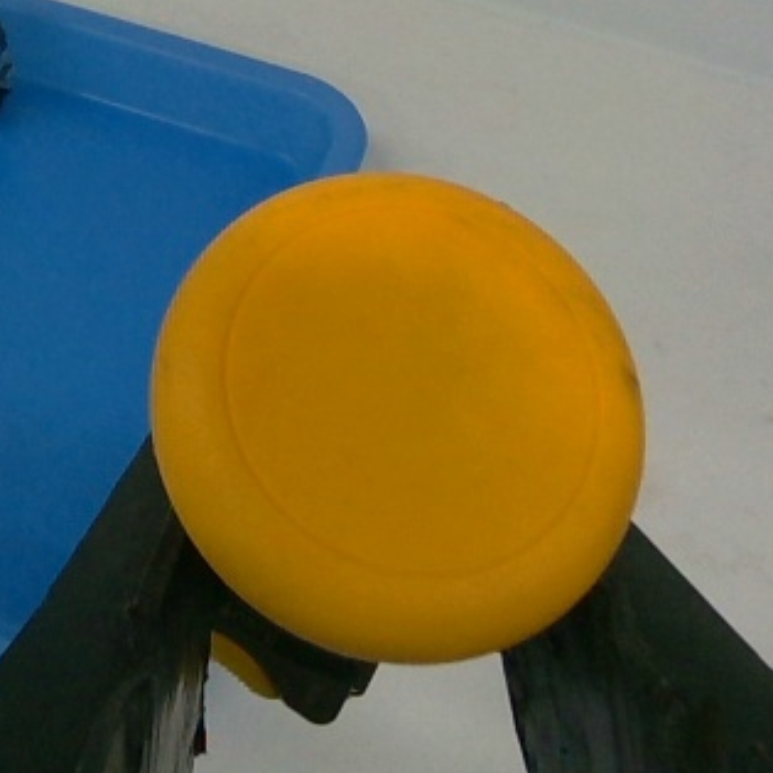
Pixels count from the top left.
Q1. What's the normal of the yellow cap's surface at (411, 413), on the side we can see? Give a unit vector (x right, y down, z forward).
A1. x=0.17, y=-0.32, z=-0.93

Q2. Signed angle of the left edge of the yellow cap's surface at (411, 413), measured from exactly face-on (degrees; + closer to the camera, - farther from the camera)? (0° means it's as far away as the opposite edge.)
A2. 12

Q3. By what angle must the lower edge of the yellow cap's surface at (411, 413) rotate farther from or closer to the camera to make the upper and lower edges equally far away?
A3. Turn it farther from the camera by 17 degrees

